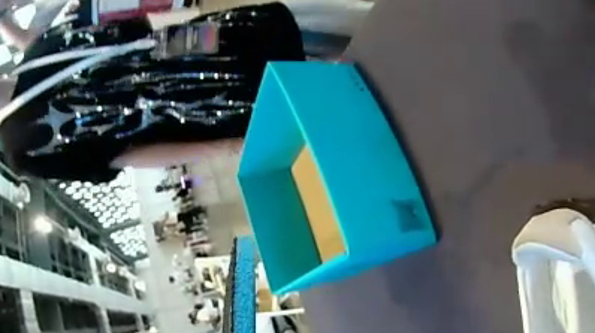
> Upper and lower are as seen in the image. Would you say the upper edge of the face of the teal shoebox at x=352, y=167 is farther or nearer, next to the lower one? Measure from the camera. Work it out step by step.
Normal (right, down, forward): x=0.30, y=-0.51, z=-0.81
Result: farther
